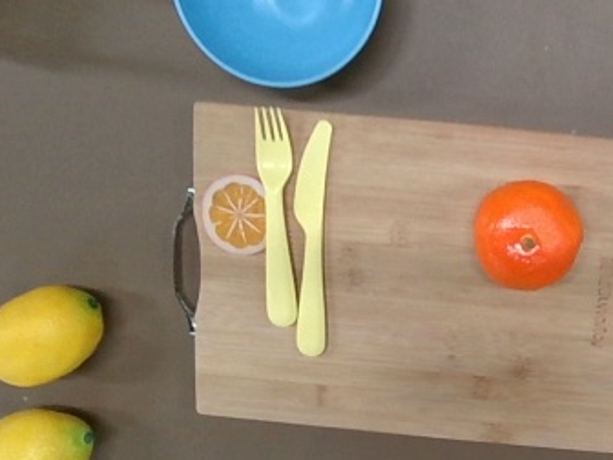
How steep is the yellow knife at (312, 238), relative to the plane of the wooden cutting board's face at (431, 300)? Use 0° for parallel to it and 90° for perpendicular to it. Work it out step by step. Ends: upper (312, 120); lower (312, 355)
Axis, lower to upper (right, down, forward): (0.01, -0.99, -0.16)
Other normal: (-0.30, 0.16, -0.94)
Result: 1 degree
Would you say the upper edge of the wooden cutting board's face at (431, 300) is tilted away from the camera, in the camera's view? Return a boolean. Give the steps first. Normal (right, down, forward): (-0.30, 0.16, -0.94)
Result: false
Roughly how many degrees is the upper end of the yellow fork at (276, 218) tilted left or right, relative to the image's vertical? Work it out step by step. Ends: upper (270, 108); lower (281, 326)
Result: 3 degrees left
